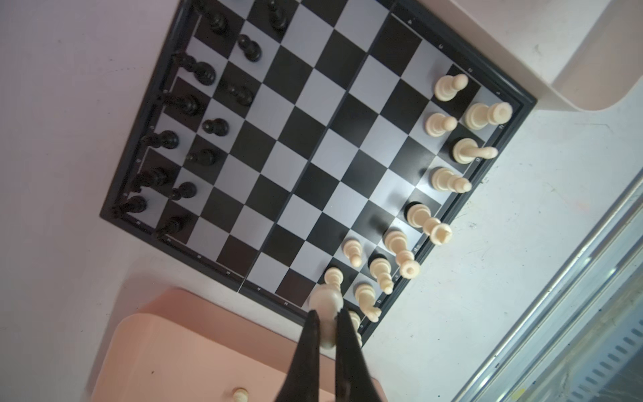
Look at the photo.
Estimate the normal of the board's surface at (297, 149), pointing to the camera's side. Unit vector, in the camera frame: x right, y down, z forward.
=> [0.01, 0.23, -0.97]
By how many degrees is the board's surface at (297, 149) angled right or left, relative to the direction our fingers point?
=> 0°
